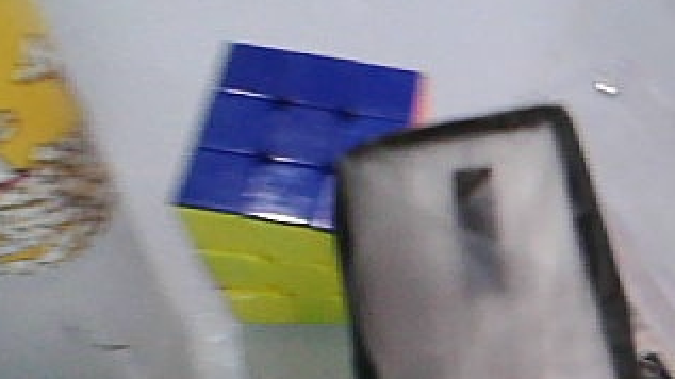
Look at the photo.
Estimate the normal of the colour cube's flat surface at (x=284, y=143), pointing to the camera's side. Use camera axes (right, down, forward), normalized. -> (-0.08, -0.57, -0.82)
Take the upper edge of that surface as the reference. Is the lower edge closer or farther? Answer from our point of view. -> closer
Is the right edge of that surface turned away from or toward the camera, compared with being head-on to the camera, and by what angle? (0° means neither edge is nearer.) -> 9° toward
